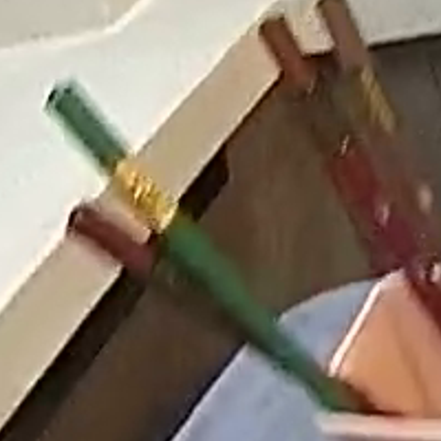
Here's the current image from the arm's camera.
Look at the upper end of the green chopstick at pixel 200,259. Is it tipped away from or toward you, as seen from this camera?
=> Toward
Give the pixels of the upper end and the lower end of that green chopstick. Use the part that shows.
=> 53,89 and 353,424
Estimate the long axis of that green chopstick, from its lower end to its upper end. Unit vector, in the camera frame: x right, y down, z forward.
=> x=-0.63, y=-0.72, z=-0.29
